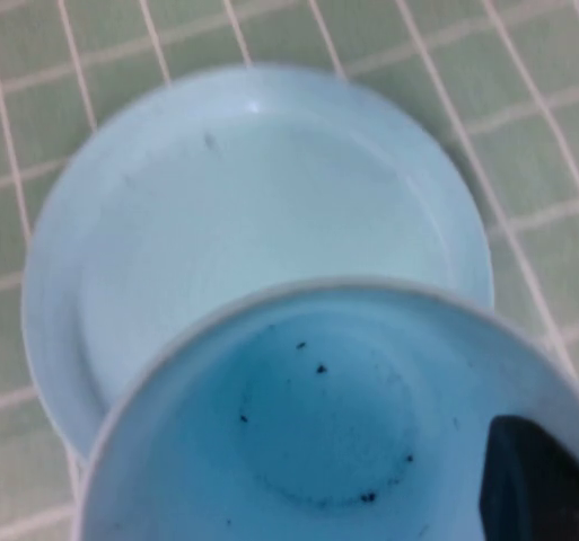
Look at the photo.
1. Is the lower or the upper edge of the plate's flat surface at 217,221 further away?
the upper edge
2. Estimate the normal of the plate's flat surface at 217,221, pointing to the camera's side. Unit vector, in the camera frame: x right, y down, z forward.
(-0.01, -0.34, -0.94)
